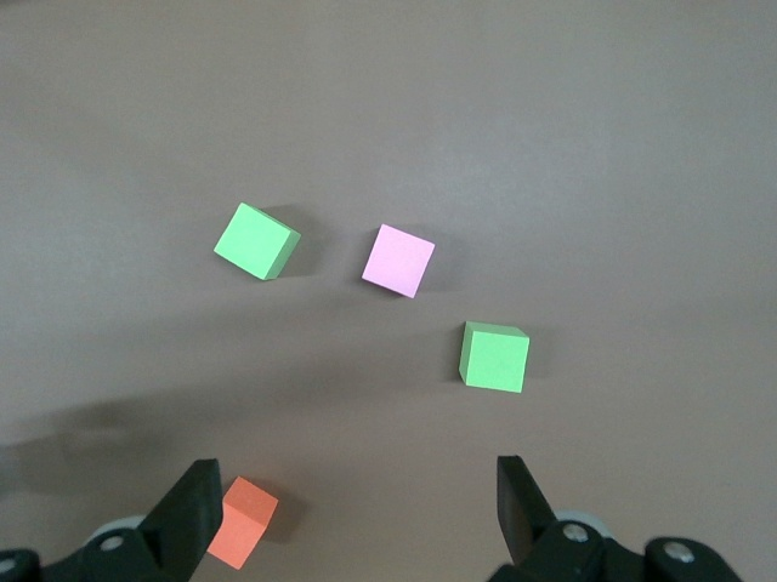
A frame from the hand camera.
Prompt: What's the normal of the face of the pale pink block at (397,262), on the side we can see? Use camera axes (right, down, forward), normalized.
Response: (-0.04, 0.10, -0.99)

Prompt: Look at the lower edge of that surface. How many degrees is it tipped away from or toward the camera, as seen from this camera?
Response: 2 deg away

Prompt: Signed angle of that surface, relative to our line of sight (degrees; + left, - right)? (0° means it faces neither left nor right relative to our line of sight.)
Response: 1

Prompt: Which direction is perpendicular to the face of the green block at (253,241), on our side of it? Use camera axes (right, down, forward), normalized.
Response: (-0.03, 0.06, -1.00)

